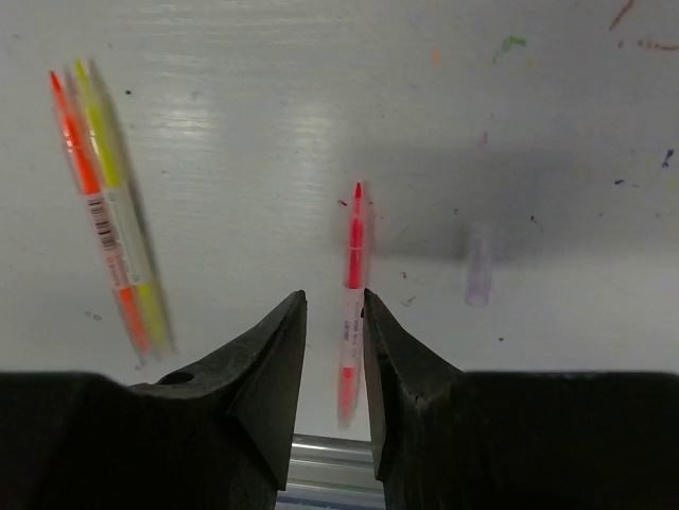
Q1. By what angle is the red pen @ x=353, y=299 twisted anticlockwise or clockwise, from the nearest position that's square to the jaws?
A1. 2 degrees clockwise

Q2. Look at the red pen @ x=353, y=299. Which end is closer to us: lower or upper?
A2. upper

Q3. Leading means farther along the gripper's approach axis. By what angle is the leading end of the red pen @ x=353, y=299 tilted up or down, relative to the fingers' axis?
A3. 74 degrees up

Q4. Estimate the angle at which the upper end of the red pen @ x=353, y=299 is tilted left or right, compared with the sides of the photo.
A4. 2 degrees right

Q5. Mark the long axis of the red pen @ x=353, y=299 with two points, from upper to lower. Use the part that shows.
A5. x=358, y=183 and x=348, y=422

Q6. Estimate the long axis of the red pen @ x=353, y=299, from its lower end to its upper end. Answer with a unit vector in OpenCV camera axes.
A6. x=0.01, y=-0.83, z=-0.56

